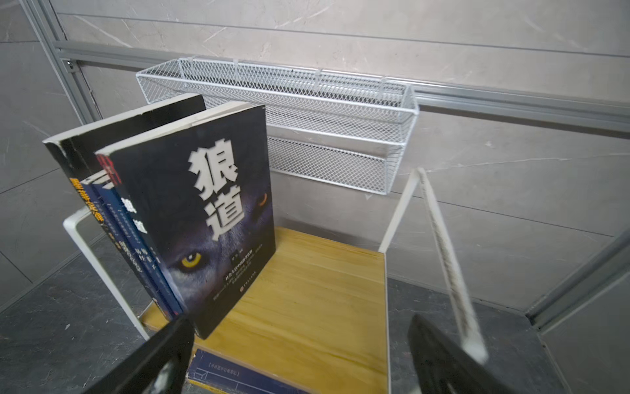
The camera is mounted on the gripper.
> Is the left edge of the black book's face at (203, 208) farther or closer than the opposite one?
Closer
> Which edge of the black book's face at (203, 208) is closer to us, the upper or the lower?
The upper edge
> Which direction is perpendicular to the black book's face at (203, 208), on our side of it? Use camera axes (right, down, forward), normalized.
x=0.88, y=0.27, z=-0.39
